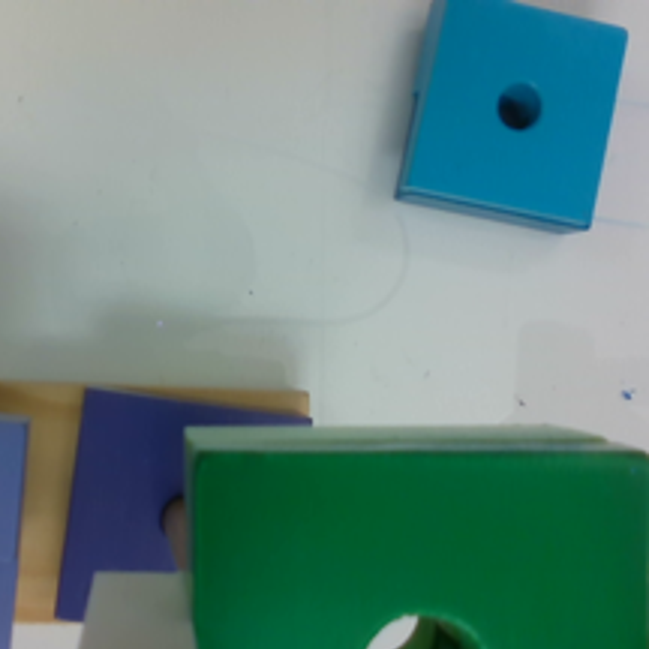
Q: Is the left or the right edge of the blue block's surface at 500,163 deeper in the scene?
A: Right
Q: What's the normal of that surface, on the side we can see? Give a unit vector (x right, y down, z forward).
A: x=0.22, y=0.04, z=-0.98
